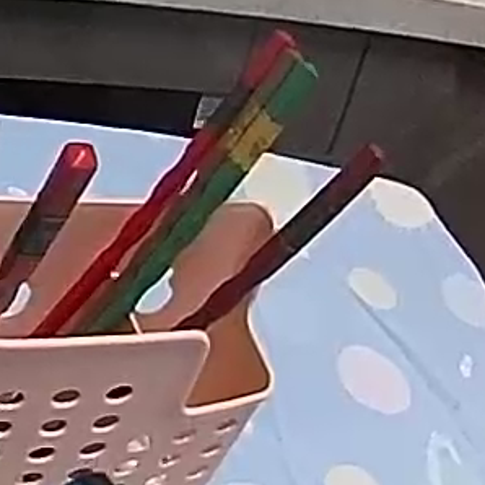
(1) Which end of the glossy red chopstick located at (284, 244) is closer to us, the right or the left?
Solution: right
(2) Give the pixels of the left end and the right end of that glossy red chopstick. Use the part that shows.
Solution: (183, 334) and (380, 151)
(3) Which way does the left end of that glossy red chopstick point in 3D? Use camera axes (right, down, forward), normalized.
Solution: (-0.72, 0.62, 0.31)
